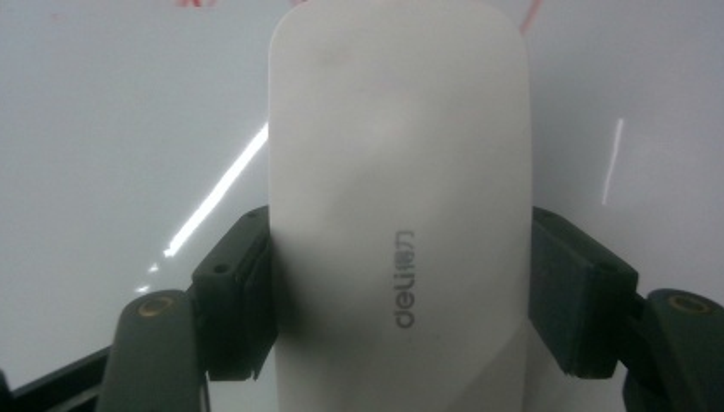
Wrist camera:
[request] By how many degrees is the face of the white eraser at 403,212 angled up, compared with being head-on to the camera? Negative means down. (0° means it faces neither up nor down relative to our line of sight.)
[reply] -2
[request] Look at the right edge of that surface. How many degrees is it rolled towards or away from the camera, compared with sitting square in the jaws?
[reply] away by 1 degree
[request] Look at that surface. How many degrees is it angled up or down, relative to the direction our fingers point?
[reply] up by 16 degrees
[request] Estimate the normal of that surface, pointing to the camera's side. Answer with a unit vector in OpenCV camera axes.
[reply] (0.02, 0.02, -1.00)
